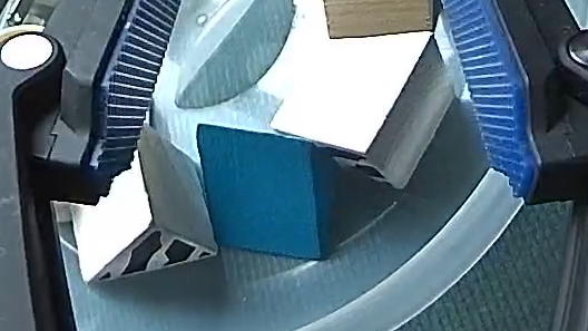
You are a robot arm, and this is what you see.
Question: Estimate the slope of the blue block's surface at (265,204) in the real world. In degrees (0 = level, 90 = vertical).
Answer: 44 degrees.

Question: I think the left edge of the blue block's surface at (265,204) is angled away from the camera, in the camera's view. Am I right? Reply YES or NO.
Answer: YES

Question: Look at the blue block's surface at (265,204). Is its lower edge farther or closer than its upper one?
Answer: Farther.

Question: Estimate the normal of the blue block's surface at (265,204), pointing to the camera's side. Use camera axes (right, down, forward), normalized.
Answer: (-0.35, 0.50, -0.79)

